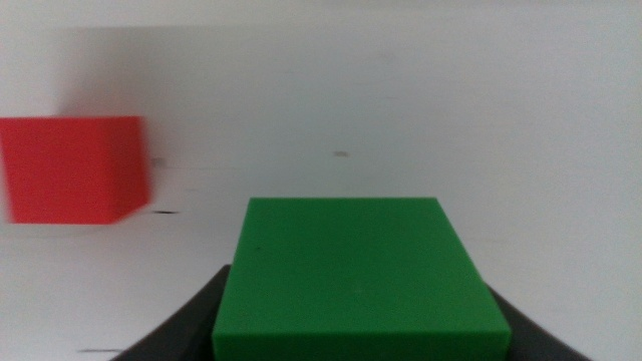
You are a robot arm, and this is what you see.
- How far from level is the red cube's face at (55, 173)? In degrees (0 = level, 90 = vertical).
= 7 degrees
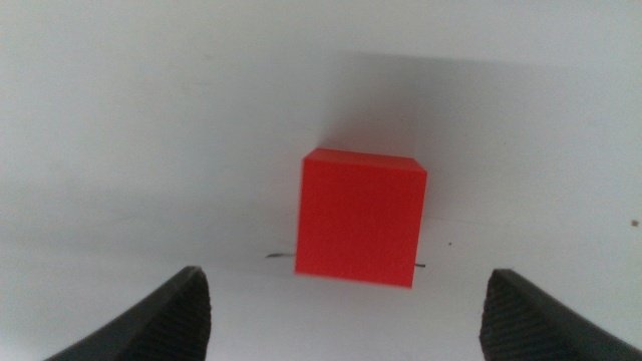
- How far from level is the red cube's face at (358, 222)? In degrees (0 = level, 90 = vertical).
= 3 degrees
